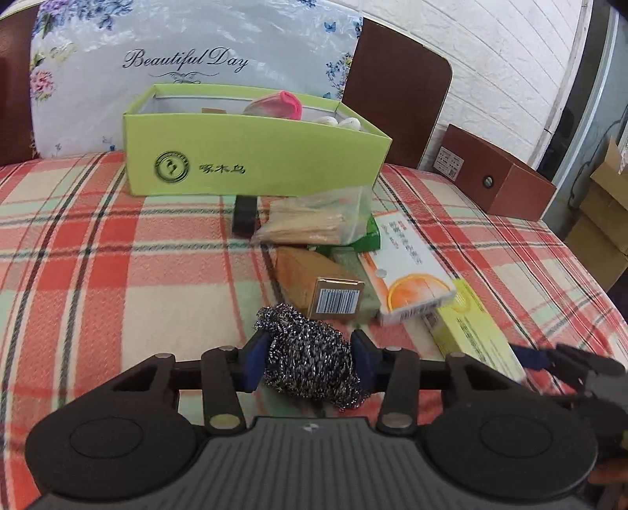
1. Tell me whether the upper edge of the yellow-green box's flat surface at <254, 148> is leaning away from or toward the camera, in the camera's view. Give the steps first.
Normal (right, down, forward): (0.30, 0.69, -0.66)
Result: Toward the camera.
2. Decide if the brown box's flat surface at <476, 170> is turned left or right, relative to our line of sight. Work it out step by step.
Normal (right, down, forward): (-0.90, 0.05, -0.42)
Result: Left.
